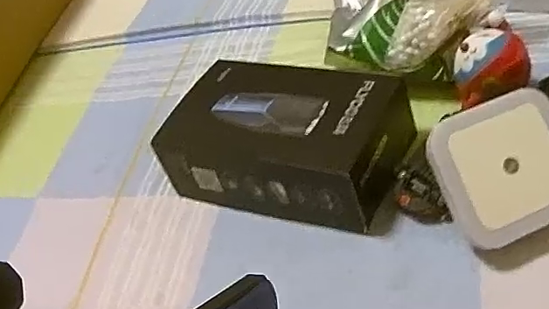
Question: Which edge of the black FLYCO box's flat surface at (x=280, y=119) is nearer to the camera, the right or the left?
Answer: Right

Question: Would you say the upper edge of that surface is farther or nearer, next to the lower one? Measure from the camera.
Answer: Farther

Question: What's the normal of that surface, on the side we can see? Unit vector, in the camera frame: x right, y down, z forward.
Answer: [-0.28, -0.70, -0.66]

